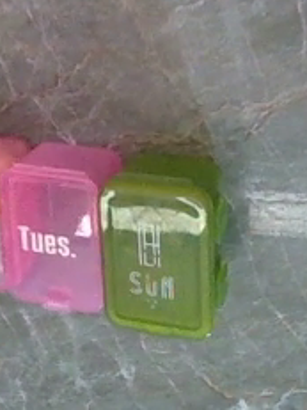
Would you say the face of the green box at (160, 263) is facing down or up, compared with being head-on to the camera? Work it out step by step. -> Normal (right, down, forward): x=-0.29, y=0.44, z=-0.85
Result: Down
